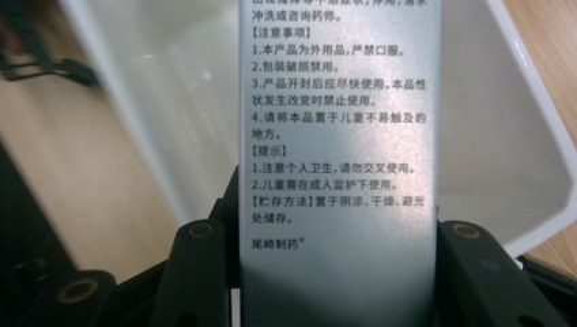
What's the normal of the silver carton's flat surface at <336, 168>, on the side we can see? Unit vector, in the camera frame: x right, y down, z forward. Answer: x=0.03, y=0.05, z=-1.00
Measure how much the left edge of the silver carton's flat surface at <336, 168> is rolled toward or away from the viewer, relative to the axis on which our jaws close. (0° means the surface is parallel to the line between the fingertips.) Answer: 1° toward the viewer
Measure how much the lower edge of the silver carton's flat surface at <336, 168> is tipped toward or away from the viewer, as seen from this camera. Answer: 4° away from the viewer
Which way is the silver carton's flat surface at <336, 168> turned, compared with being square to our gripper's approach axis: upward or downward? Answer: upward
